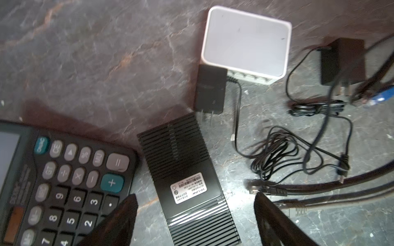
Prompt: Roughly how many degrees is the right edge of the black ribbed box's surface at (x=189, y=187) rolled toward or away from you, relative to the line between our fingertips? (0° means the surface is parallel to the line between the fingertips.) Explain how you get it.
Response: Normal (right, down, forward): [0.06, -0.07, -1.00]
Line between the fingertips: [1.00, 0.00, 0.02]
Result: away from me by 2°

